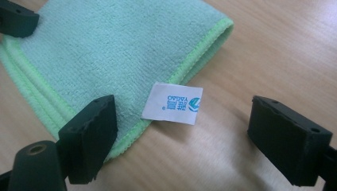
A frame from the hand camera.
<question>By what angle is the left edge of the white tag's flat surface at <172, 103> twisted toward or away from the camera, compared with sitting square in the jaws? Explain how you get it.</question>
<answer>Normal (right, down, forward): (-0.19, -0.17, -0.97)
Line between the fingertips: (1.00, 0.01, 0.01)
Result: away from the camera by 12°</answer>
